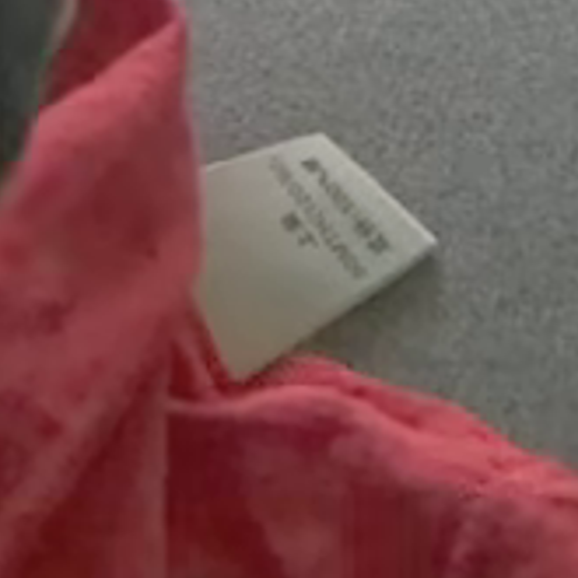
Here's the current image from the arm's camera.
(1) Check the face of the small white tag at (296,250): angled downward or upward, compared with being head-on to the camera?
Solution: Up.
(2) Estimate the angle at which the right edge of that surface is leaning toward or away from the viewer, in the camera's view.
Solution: 7 degrees toward.
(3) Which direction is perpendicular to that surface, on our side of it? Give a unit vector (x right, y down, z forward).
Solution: x=-0.10, y=-0.63, z=-0.77
